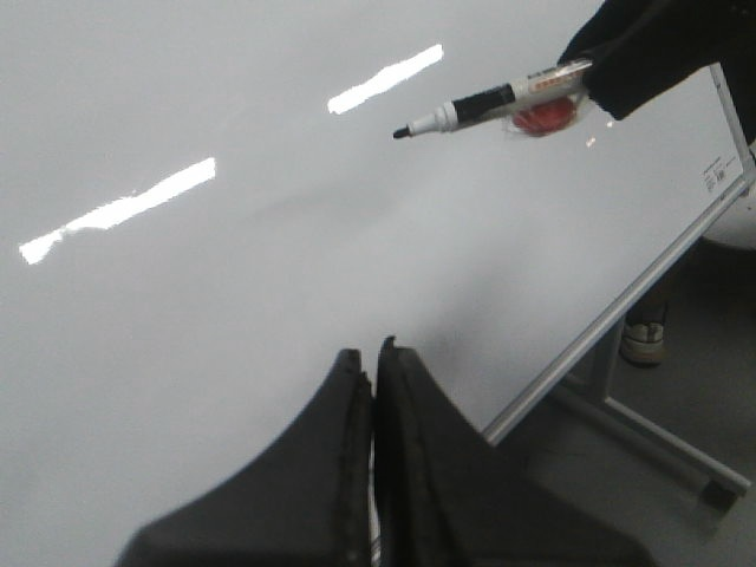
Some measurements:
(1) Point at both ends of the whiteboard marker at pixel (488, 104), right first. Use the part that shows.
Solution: (593, 70) and (393, 136)
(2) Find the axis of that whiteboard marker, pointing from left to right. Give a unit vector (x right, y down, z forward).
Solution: x=0.95, y=-0.29, z=-0.08
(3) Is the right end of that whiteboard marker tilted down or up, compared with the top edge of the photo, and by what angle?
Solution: Up by 18°.
